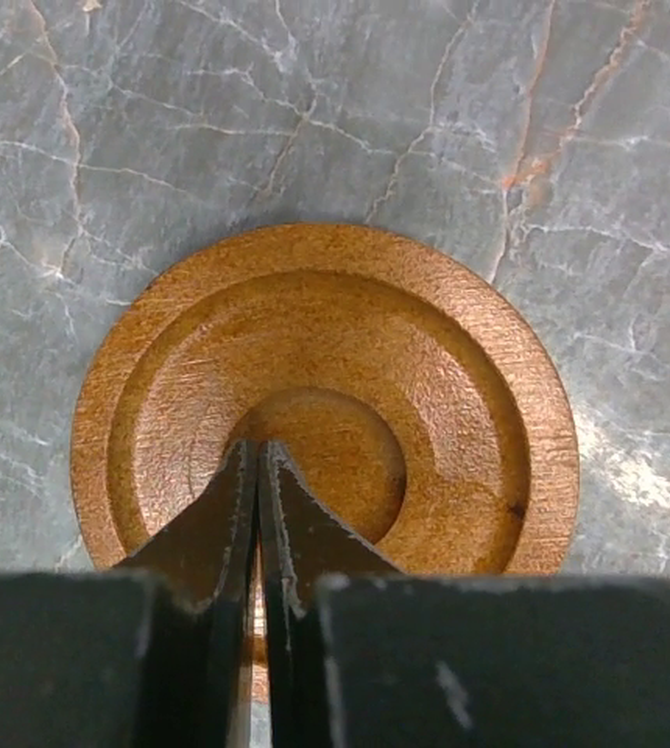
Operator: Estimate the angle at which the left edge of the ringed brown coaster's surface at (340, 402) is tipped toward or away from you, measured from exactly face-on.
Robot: Away from me by 3 degrees
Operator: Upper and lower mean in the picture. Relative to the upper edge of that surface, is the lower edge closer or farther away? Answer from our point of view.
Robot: Farther away
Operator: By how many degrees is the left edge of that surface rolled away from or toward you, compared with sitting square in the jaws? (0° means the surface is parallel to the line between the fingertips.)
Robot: Away from me by 9 degrees
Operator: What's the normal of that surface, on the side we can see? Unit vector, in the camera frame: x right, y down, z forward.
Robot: x=-0.05, y=0.17, z=-0.98
